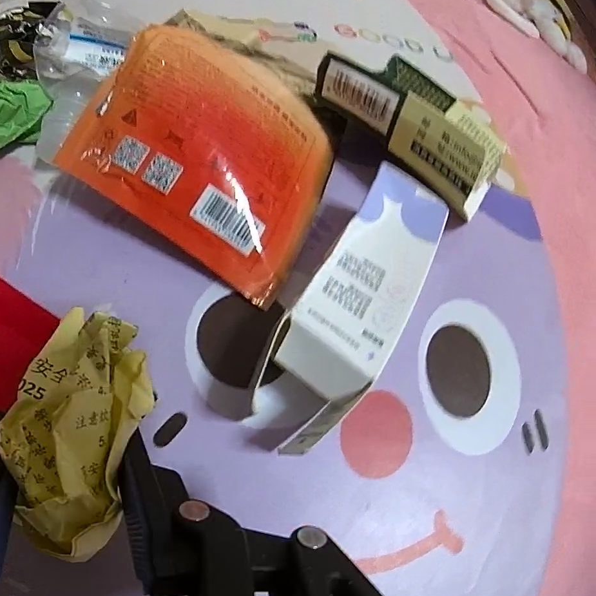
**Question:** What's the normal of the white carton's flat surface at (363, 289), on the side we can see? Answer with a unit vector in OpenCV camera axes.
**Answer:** x=0.16, y=-0.44, z=-0.88

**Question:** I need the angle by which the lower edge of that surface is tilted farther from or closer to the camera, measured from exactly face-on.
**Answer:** closer by 29°

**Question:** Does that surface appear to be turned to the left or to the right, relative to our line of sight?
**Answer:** right

